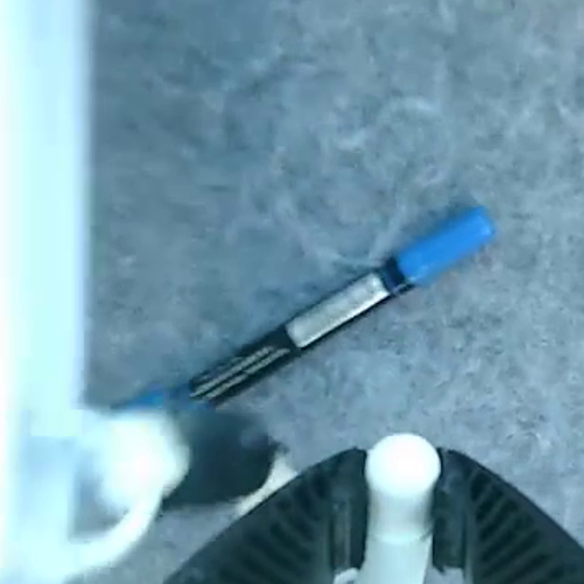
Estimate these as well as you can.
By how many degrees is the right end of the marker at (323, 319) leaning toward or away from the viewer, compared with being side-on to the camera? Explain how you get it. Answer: Ends: right (491, 220); left (141, 427)
Axis, left to right (right, down, forward): [0.79, -0.50, -0.35]
Result: Toward by 21 degrees.
